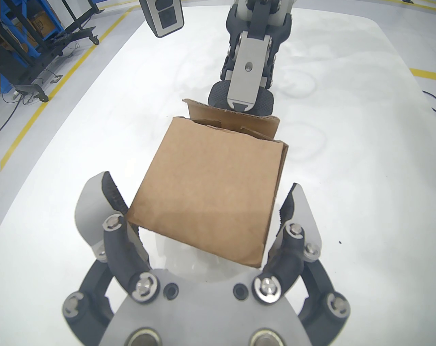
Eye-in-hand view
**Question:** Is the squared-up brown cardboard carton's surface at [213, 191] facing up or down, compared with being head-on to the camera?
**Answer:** up

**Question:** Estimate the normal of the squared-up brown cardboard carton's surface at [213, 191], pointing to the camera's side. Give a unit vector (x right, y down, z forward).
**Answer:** (0.05, -0.46, -0.89)

